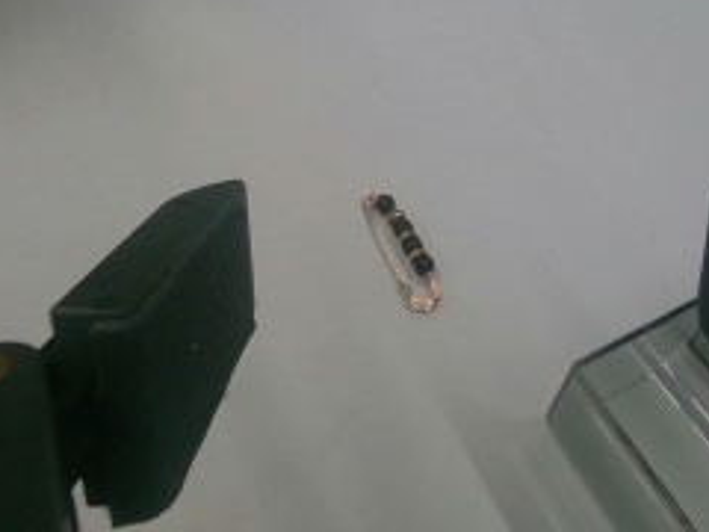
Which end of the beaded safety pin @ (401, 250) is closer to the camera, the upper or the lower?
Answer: lower
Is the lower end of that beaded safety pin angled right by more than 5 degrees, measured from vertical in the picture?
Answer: yes
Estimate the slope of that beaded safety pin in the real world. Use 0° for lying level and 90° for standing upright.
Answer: 1 degree
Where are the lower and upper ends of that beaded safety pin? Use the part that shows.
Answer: (433, 309) and (370, 192)
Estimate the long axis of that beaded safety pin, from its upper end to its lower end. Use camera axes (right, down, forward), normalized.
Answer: [0.38, 0.78, -0.50]
